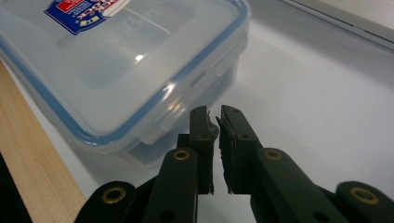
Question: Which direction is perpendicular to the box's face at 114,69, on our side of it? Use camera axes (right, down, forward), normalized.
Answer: [-0.06, -0.39, -0.92]

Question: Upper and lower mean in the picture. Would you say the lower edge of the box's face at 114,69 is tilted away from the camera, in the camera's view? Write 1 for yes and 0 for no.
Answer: 0

